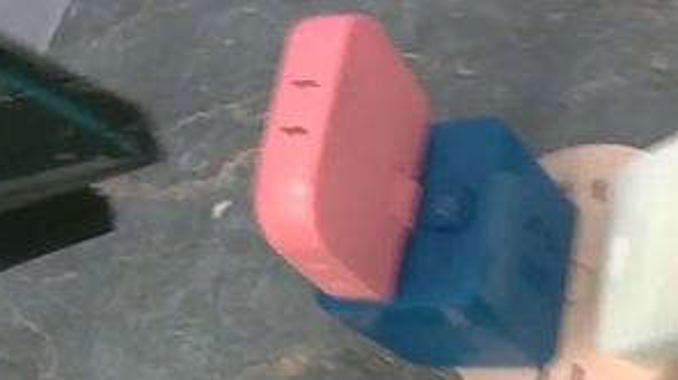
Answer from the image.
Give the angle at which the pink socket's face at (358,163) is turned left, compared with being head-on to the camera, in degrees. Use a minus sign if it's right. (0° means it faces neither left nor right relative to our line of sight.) -57
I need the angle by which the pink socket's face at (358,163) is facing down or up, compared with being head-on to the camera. 1 degree up
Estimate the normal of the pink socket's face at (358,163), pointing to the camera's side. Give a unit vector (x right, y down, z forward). x=0.83, y=0.00, z=-0.56
